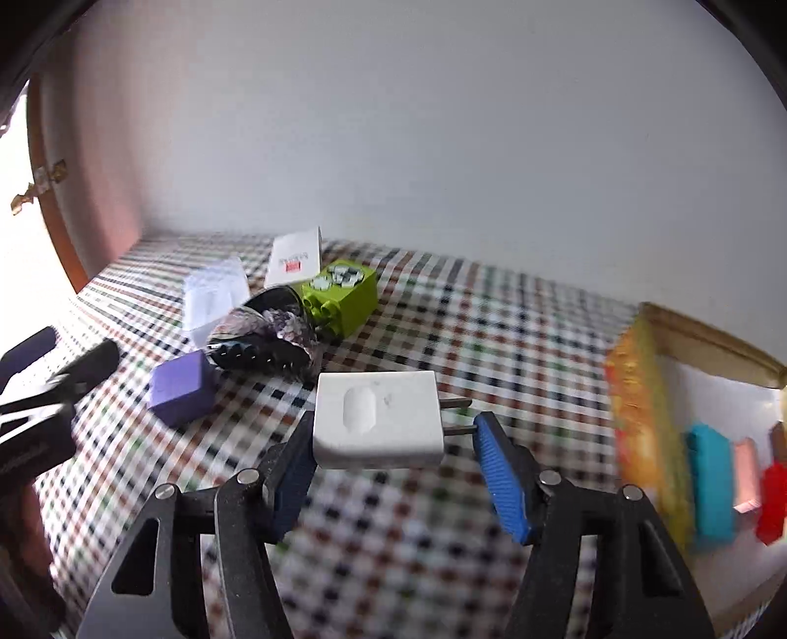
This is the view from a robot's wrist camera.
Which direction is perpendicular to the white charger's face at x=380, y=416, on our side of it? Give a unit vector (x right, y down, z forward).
(-0.02, -0.66, -0.75)
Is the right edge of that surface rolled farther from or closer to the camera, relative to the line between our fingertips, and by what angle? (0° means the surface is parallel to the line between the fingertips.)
Closer to the camera by 1°.
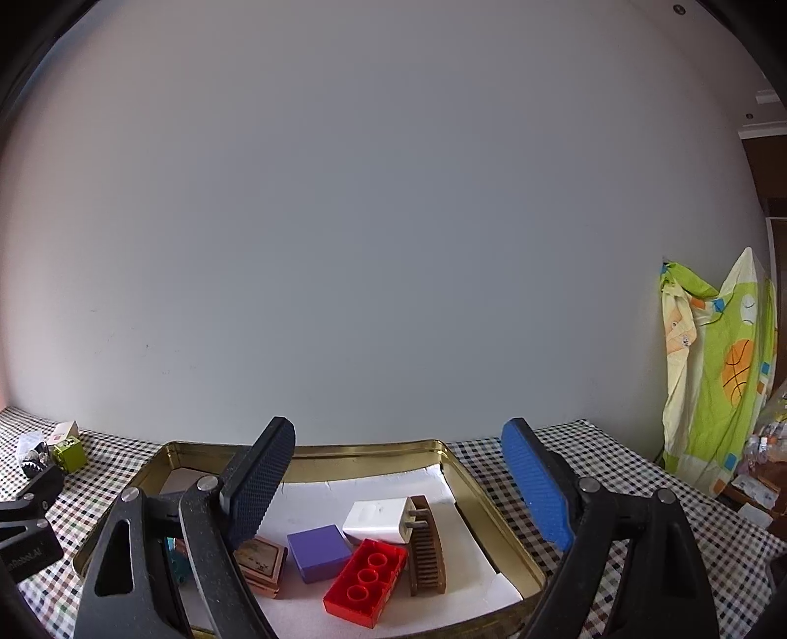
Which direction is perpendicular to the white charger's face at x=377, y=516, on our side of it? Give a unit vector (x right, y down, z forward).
(-0.34, -0.93, -0.12)
